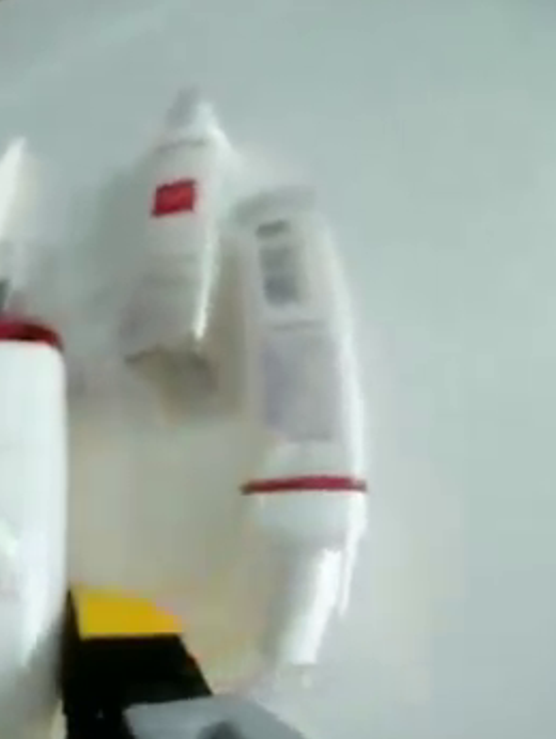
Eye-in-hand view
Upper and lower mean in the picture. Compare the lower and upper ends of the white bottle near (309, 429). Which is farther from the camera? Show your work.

Ends: upper (270, 191); lower (287, 670)
Axis, lower to upper (right, down, forward): (-0.08, -0.91, 0.40)
Result: upper

